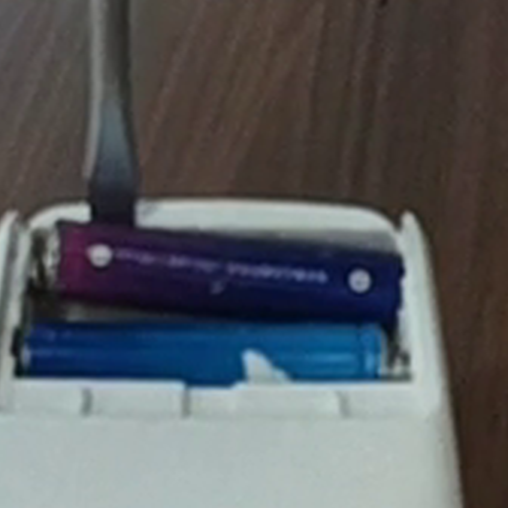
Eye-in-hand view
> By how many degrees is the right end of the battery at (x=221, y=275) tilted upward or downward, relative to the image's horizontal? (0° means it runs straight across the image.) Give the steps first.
Ends: right (x=401, y=292); left (x=42, y=257)
Result: Down by 6°.
